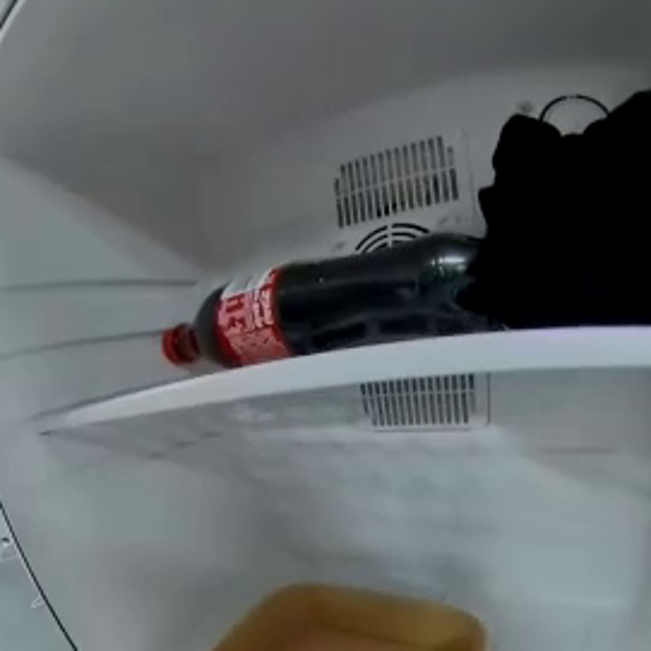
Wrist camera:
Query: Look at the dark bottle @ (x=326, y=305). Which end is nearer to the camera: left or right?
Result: the right end
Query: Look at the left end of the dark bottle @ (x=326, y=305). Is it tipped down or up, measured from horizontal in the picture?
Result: down
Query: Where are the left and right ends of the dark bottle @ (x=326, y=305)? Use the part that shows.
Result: (x=163, y=348) and (x=487, y=282)
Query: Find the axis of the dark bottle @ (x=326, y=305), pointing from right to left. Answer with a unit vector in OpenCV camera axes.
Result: x=-0.88, y=0.16, z=0.45
